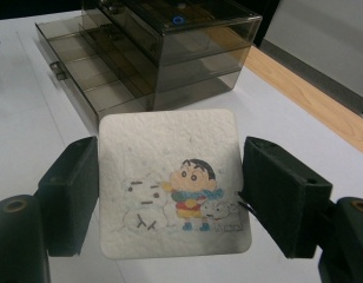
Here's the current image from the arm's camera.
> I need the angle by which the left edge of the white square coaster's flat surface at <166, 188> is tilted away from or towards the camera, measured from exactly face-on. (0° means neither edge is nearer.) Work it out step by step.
Normal (right, down, forward): x=0.11, y=-0.21, z=-0.97
Result: 3° towards the camera.
